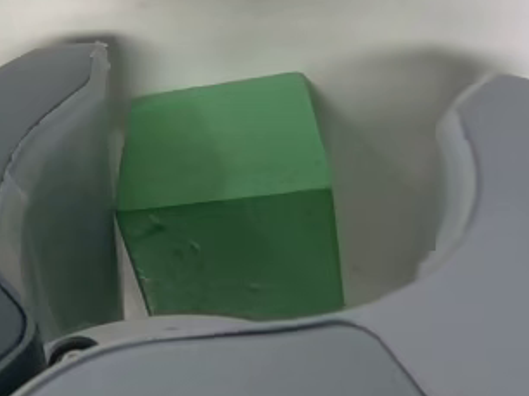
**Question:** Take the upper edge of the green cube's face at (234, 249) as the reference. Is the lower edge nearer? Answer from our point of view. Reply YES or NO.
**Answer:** NO

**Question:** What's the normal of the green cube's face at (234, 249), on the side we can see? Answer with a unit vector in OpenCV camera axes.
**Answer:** [0.07, 0.57, -0.82]

